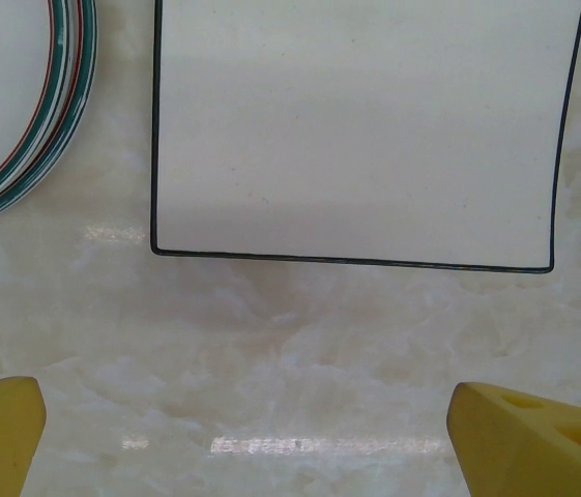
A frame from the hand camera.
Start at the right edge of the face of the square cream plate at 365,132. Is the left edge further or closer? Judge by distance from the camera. closer
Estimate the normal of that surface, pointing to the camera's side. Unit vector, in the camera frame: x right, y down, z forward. (0.18, 0.15, -0.97)
